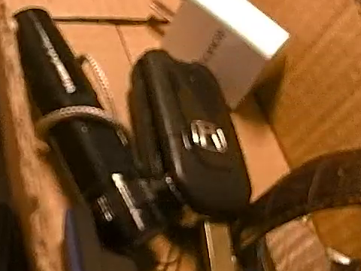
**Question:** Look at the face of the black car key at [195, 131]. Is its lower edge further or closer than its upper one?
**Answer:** closer

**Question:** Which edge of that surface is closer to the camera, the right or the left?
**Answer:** left

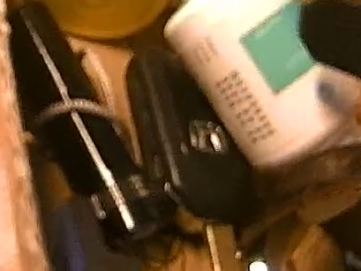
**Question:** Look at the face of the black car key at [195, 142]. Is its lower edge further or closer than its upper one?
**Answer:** closer

